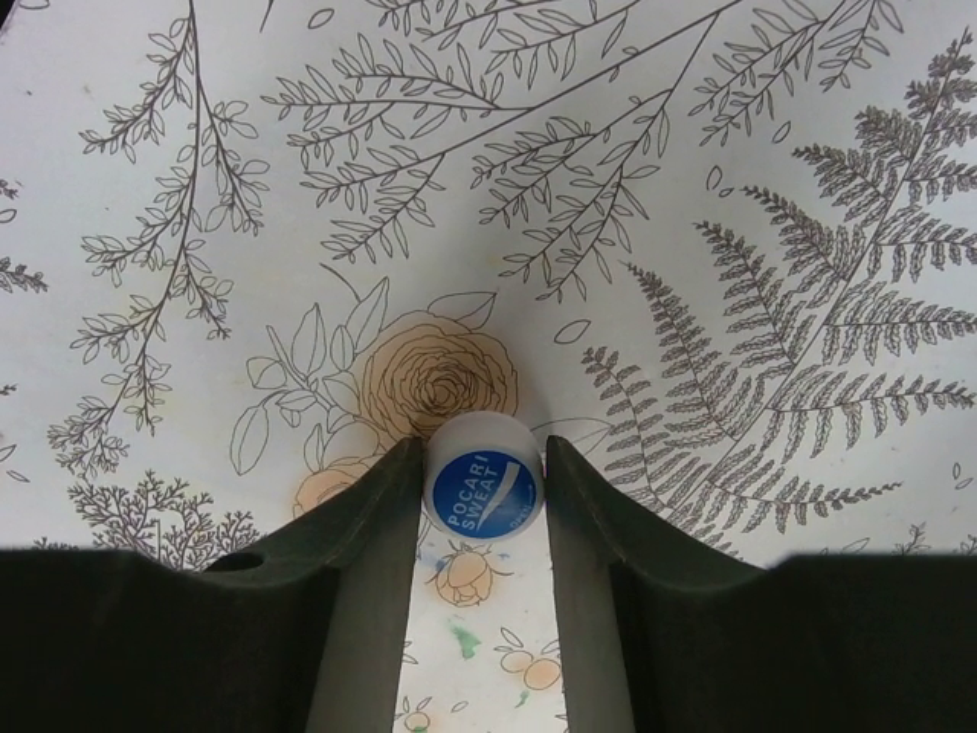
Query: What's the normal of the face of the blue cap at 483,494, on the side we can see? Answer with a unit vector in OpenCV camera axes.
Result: (0.05, 0.37, -0.93)
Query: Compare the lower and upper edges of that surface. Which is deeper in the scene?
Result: lower
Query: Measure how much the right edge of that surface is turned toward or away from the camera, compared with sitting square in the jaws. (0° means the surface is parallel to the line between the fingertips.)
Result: 3° away
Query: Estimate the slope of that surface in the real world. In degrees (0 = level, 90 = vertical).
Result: 1°
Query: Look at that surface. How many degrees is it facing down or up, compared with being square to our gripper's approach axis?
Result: 28° up
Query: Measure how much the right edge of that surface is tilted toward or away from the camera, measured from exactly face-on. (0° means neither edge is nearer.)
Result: 3° away
